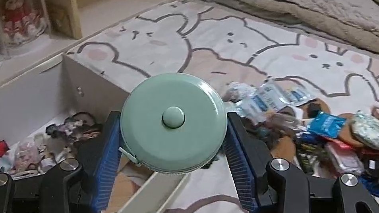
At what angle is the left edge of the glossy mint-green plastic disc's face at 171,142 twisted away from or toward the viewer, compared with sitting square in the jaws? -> 1 degree away.
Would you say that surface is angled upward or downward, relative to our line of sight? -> Up.
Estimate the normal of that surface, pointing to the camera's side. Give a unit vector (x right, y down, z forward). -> [0.04, -0.39, -0.92]
